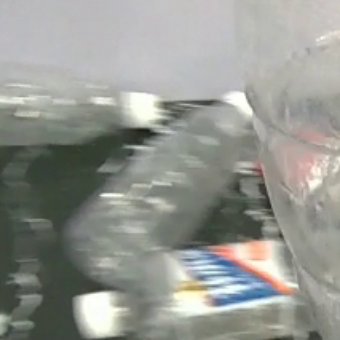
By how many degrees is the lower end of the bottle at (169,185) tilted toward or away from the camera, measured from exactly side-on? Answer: Toward by 43°.
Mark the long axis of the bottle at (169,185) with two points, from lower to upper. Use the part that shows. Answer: (86,274) and (248,100)
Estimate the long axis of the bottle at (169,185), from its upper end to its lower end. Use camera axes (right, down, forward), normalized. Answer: x=-0.50, y=0.55, z=-0.67
